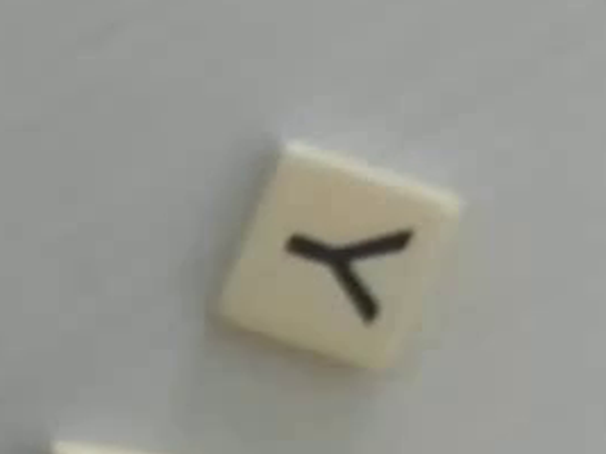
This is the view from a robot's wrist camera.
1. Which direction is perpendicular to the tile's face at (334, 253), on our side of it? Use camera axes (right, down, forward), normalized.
x=0.26, y=0.21, z=-0.94
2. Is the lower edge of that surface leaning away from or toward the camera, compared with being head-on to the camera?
away
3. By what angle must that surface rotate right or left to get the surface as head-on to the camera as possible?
turn it 16 deg left
